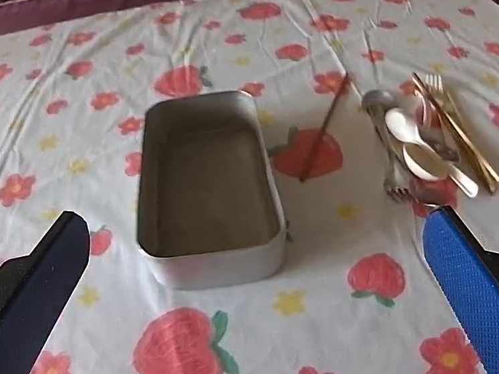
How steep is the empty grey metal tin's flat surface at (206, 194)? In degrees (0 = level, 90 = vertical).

1 degree

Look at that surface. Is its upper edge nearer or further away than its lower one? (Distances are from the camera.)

further away

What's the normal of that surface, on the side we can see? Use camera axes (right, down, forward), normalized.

(-0.08, -0.65, -0.75)

